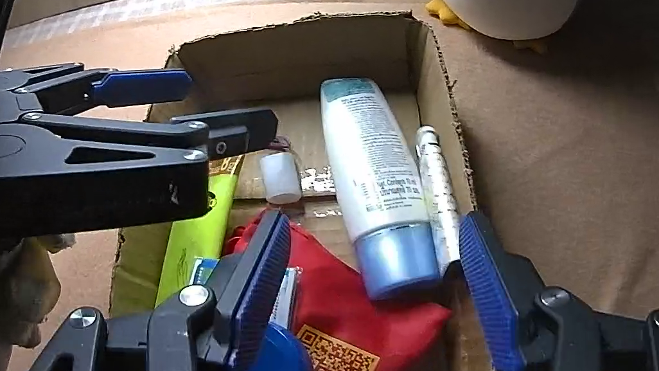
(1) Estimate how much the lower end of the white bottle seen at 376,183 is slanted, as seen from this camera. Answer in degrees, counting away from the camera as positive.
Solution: -35
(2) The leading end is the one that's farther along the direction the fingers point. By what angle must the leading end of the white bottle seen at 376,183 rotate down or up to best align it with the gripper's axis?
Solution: Turn it down by 33°
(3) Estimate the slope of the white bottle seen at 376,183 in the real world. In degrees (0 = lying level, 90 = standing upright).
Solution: 7°
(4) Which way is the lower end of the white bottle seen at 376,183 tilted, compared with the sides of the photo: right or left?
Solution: Right
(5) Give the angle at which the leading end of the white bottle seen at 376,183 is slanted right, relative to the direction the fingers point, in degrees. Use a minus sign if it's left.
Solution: -16
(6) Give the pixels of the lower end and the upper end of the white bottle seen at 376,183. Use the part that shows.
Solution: 409,291 and 344,75
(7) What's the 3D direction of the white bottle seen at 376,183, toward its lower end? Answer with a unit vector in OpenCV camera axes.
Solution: (0.17, 0.82, -0.54)
